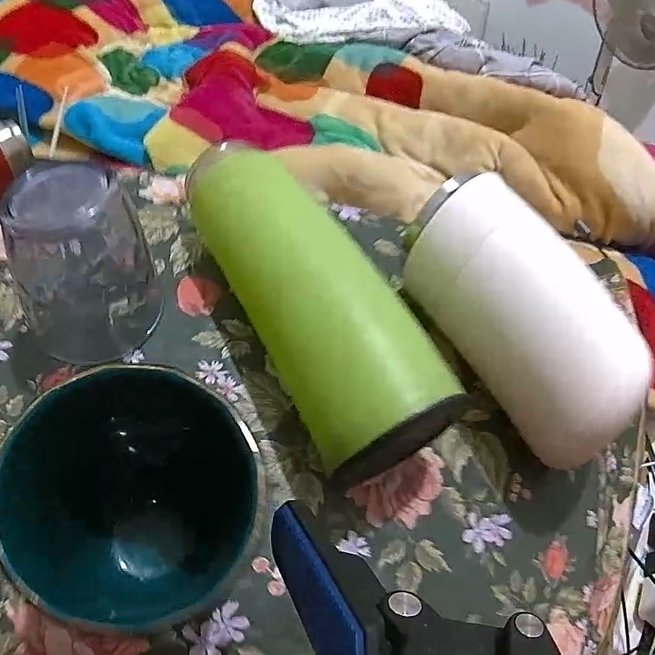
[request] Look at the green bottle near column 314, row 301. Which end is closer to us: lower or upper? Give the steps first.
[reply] Ends: upper column 201, row 158; lower column 408, row 457
Axis, lower to upper (right, down, forward): x=-0.50, y=-0.74, z=0.45
Result: The lower end
